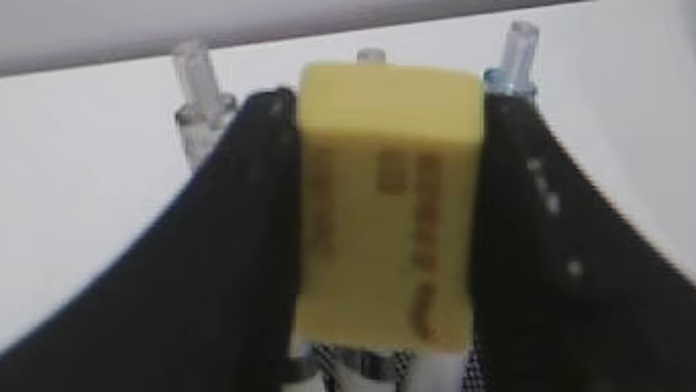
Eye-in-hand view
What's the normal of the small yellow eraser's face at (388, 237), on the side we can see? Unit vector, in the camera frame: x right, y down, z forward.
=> x=-0.04, y=0.64, z=-0.76
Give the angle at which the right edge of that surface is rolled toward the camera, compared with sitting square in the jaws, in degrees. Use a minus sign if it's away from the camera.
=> 1
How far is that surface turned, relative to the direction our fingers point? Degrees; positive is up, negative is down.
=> -3
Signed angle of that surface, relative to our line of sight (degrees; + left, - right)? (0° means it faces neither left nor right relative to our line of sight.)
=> 0
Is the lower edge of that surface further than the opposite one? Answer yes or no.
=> yes
